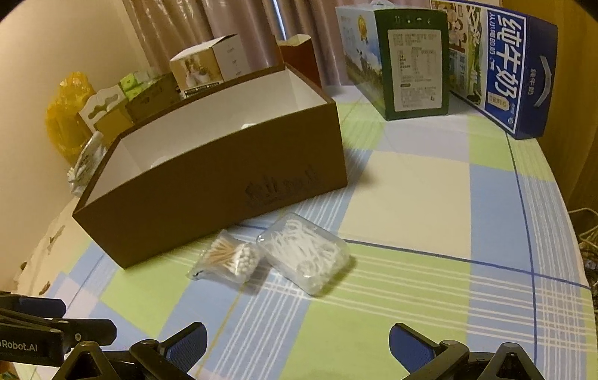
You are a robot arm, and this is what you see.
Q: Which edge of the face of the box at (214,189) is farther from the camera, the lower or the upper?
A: Lower
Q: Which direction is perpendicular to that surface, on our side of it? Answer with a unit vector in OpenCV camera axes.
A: (0.24, 0.58, -0.78)
